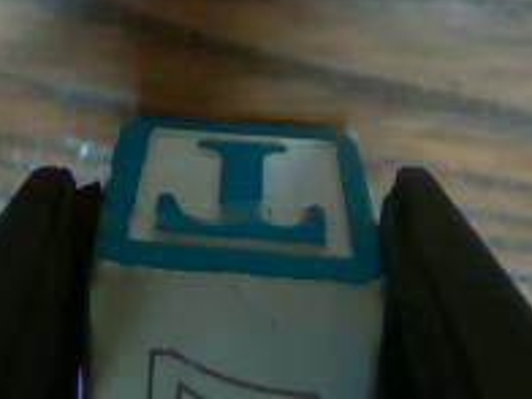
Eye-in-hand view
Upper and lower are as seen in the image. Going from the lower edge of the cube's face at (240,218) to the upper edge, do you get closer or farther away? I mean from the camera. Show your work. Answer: Normal (right, down, forward): [0.07, -0.84, -0.53]
Result: Farther away
